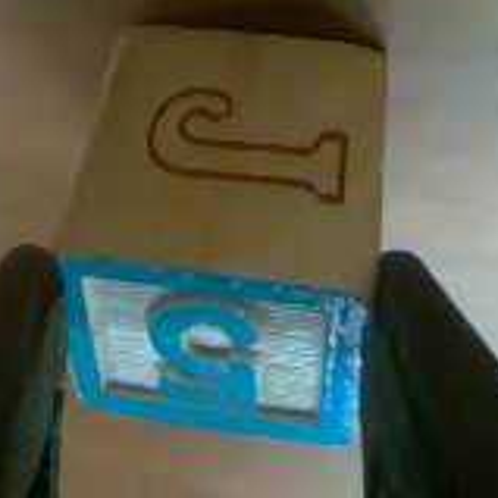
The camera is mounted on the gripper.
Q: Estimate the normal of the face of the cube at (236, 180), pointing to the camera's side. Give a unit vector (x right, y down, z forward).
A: [0.05, -0.55, -0.83]
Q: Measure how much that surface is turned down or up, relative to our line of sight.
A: 37° up
